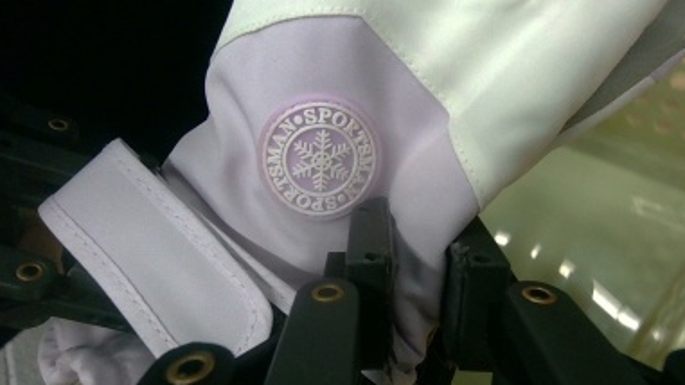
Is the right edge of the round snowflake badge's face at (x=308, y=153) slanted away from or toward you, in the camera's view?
Toward

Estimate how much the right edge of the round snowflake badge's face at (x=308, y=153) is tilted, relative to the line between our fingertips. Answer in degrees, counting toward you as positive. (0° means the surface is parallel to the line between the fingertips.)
0

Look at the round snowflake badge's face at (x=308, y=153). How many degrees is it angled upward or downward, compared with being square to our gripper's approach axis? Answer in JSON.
{"direction": "up", "degrees": 7}

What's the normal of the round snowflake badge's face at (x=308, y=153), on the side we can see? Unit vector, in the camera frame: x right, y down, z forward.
x=-0.08, y=0.12, z=-0.99

